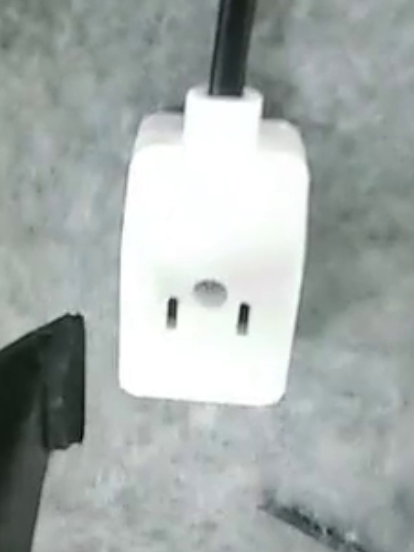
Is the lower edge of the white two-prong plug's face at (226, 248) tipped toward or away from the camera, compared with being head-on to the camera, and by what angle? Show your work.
Normal (right, down, forward): x=-0.02, y=0.56, z=-0.83
Result: away from the camera by 32 degrees
